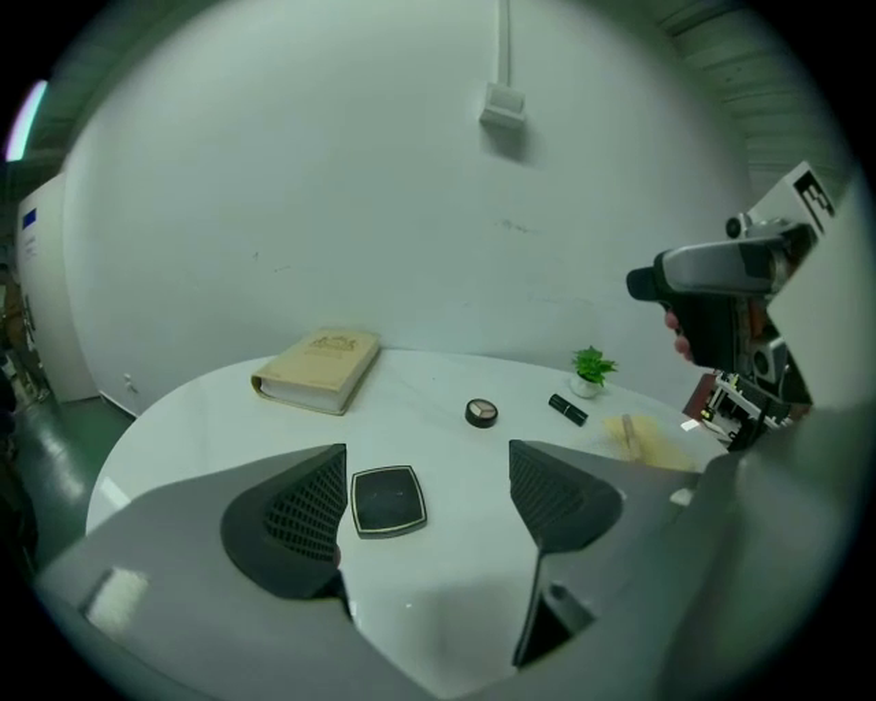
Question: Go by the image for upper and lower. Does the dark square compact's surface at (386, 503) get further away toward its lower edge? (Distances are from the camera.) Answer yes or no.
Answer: no

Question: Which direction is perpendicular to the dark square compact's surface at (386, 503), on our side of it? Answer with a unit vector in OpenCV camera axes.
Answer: (0.14, -0.88, -0.45)

